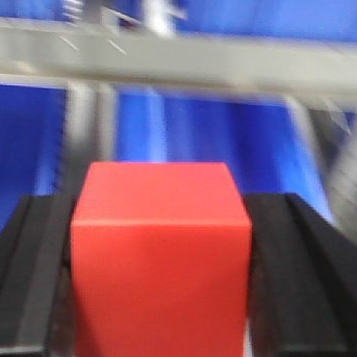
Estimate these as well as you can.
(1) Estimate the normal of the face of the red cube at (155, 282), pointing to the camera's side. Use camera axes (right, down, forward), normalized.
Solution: (0.10, 0.46, -0.88)
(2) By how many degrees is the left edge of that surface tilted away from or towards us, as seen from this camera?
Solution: 4° towards us
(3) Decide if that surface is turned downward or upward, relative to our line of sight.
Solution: downward
